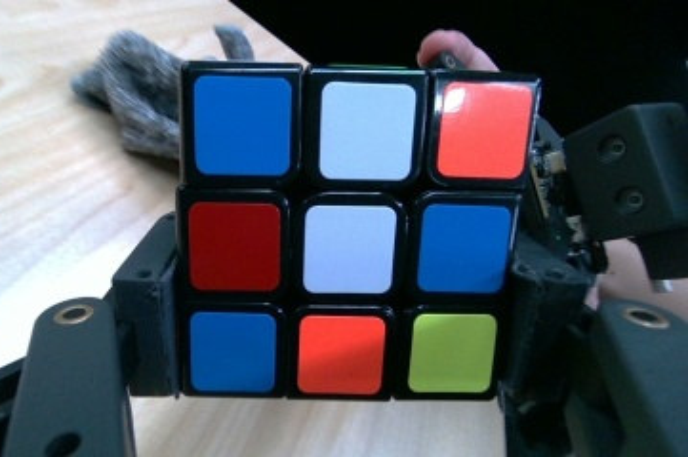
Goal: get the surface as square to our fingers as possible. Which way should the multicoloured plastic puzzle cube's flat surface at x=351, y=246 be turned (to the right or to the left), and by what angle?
turn it 2 deg to the right
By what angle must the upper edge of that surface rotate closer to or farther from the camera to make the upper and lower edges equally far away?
turn it 15 deg farther from the camera
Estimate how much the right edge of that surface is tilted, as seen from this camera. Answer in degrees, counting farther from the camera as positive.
8
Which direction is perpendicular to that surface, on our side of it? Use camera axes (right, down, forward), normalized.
[0.11, 0.21, -0.97]
